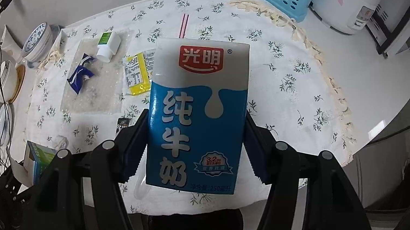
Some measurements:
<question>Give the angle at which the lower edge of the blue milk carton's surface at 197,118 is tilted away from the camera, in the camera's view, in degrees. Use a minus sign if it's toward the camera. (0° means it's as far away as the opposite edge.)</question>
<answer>7</answer>
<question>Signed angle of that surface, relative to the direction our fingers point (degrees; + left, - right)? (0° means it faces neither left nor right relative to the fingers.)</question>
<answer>4</answer>
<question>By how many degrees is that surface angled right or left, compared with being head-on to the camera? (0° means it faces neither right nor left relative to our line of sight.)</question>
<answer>Left by 4°</answer>
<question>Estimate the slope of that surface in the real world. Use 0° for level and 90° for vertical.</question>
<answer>20°</answer>
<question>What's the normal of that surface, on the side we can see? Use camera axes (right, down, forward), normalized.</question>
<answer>[-0.02, 0.10, -0.99]</answer>
